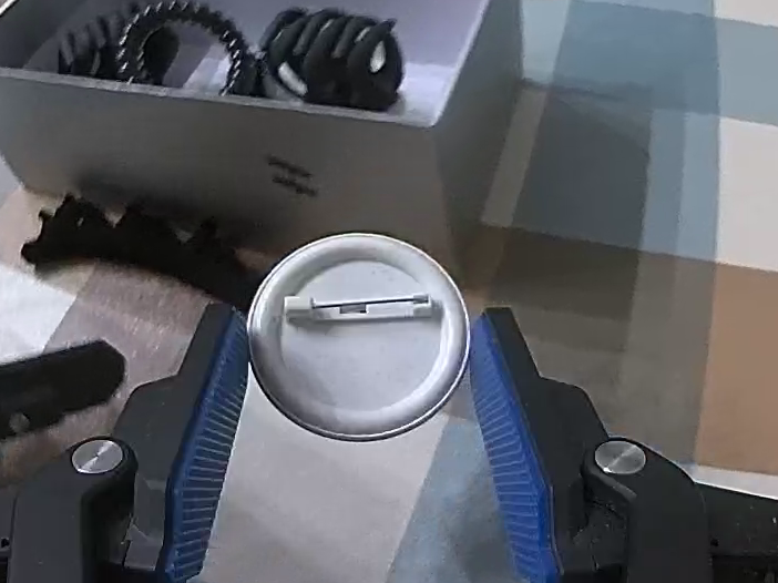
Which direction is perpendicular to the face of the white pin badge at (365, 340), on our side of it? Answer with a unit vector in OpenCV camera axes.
[0.05, -0.36, -0.93]

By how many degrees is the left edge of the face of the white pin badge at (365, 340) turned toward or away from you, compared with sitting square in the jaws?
toward by 1 degree

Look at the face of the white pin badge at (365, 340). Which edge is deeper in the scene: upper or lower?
upper

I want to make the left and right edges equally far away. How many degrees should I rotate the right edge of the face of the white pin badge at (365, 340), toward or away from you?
turn it toward me by 1 degree

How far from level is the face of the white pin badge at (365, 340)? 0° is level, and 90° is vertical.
16 degrees

